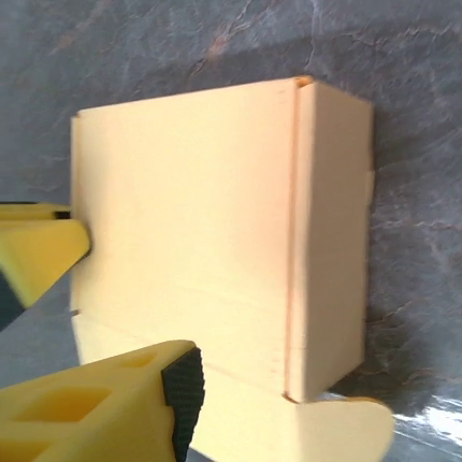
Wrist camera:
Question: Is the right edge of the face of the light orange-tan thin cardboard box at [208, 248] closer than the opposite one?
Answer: Yes

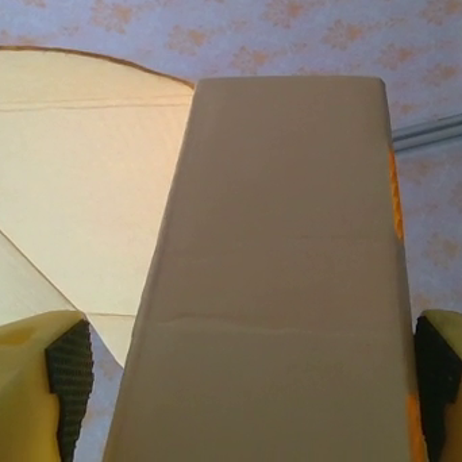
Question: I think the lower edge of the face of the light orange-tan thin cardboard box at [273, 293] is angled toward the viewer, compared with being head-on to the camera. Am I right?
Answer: Yes

